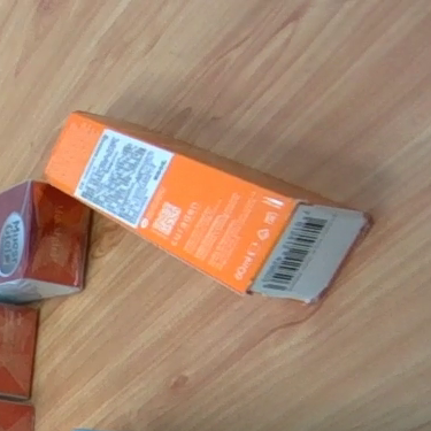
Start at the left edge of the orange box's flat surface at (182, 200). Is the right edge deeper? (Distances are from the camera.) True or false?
False
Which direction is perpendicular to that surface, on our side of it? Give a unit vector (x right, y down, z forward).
(-0.71, -0.21, -0.67)
